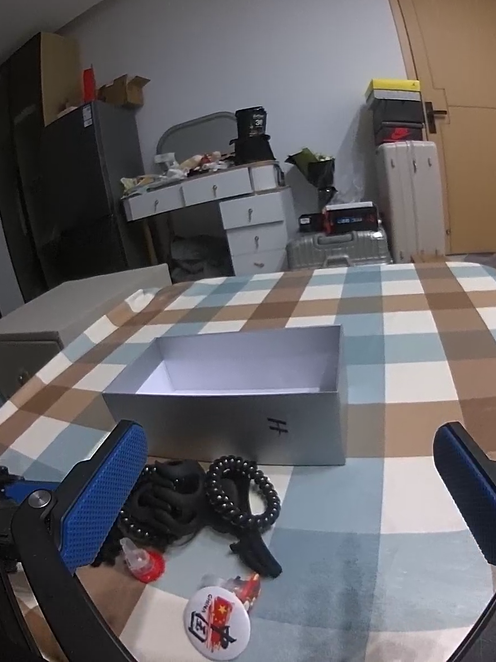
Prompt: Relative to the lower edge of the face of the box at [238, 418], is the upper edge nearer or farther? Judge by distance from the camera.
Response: Nearer

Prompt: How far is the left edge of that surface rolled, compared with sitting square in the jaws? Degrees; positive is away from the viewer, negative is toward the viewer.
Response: 9

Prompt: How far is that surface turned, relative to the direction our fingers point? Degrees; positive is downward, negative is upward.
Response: 10

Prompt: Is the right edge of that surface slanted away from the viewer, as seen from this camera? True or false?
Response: False

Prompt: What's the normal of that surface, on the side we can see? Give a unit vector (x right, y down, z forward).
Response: [-0.26, 0.43, -0.86]

